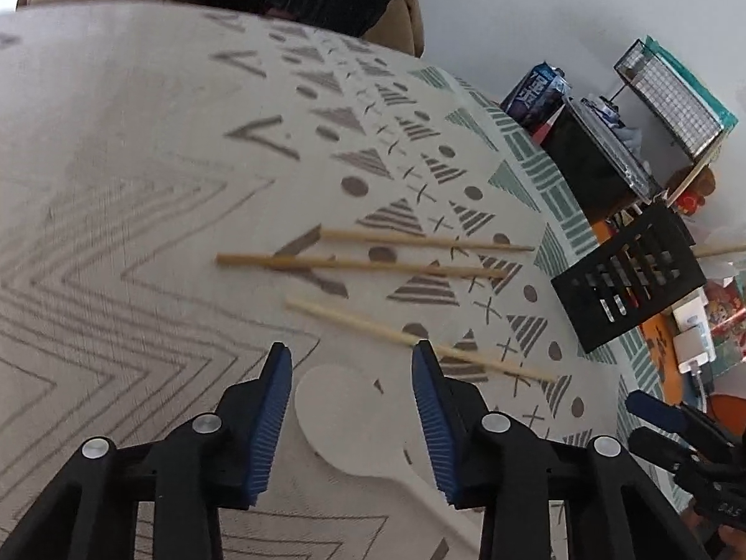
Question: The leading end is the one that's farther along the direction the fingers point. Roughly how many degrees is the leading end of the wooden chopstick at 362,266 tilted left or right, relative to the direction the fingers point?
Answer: Right by 61°

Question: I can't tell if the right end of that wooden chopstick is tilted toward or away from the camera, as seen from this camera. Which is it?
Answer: Away from the camera

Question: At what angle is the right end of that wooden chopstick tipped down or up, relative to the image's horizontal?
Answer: Down by 3°

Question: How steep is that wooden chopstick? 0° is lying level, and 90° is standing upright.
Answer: 0°

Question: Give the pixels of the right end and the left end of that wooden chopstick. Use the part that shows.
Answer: 509,273 and 216,257

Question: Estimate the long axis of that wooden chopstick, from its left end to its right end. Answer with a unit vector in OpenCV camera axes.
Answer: [0.82, 0.03, 0.57]

